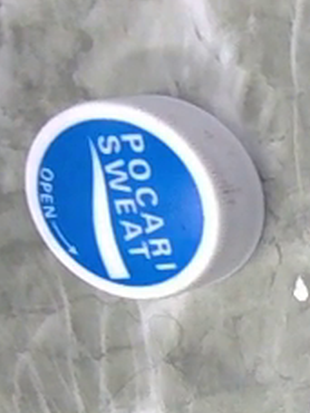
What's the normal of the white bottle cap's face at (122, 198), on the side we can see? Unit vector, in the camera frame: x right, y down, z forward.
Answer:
(-0.47, 0.13, -0.87)
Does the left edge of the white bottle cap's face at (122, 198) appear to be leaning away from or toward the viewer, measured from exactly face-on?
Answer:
away
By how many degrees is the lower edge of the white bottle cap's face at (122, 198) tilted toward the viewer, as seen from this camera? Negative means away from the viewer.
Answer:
-8
